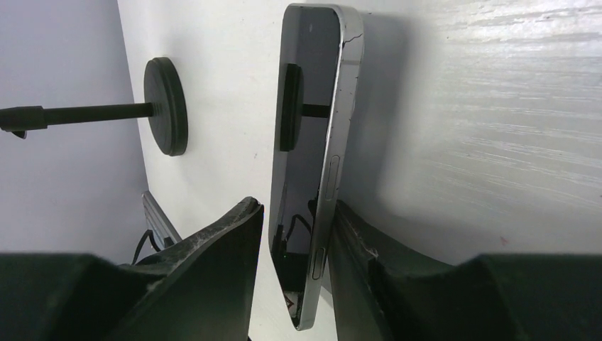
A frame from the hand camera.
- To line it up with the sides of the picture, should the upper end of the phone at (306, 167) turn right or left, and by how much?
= turn it left by 6°
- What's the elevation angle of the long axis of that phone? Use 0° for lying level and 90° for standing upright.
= 2°
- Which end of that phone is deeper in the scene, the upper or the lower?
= lower
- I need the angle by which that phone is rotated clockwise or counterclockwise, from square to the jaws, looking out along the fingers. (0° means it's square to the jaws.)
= clockwise by 5°
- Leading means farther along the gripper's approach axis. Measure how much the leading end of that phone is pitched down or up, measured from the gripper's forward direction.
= up by 61°
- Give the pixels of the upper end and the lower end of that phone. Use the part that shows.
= (323, 4) and (290, 329)
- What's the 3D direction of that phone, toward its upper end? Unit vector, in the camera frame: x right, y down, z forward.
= x=0.09, y=-0.93, z=-0.36
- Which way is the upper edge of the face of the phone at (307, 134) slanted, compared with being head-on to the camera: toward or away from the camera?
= toward
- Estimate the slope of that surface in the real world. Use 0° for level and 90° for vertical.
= 5°
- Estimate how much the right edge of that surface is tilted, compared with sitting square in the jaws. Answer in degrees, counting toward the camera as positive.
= 49
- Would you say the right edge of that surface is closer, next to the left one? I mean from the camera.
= yes
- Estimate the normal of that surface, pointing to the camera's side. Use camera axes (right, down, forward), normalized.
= x=-0.75, y=0.18, z=-0.64
